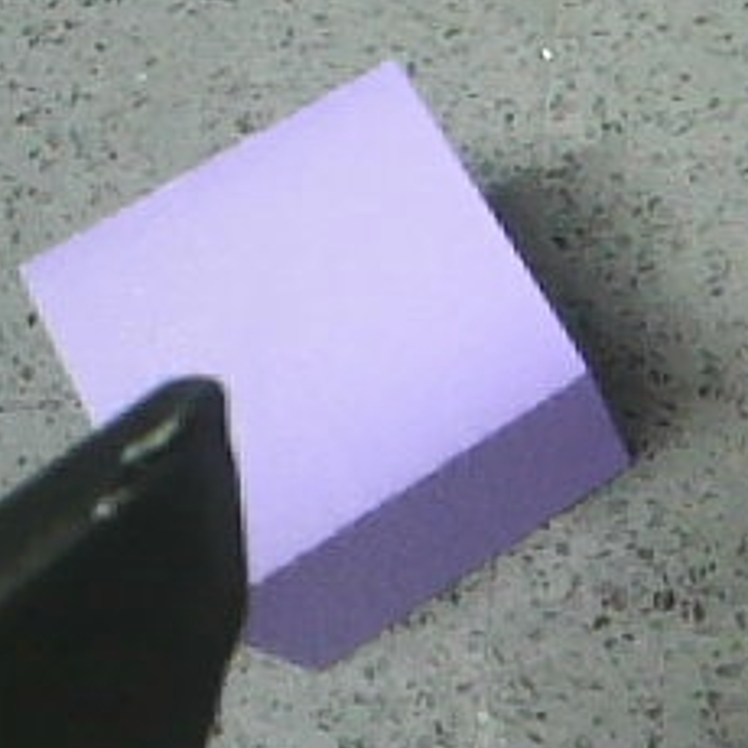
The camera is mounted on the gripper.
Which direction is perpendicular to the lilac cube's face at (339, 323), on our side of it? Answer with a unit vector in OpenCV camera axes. [-0.23, -0.26, -0.94]
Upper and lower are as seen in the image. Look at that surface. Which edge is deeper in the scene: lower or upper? upper
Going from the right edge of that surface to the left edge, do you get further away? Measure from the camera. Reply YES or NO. YES
